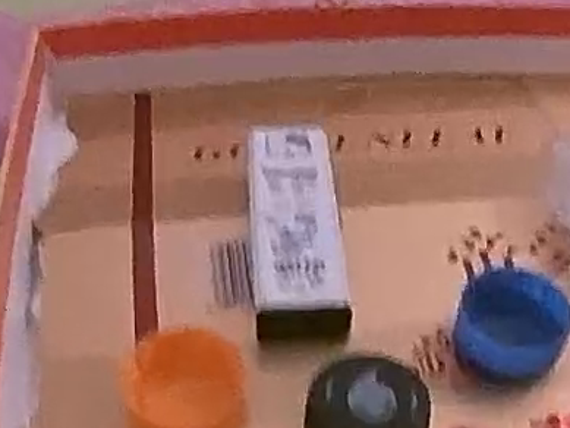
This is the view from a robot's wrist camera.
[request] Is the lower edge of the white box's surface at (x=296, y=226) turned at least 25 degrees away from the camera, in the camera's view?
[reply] no
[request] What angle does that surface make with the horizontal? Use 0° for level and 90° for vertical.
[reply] 4 degrees
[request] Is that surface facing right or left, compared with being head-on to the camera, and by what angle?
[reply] right by 5 degrees
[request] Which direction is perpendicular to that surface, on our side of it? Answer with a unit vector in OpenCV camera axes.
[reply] [0.04, -0.75, -0.66]
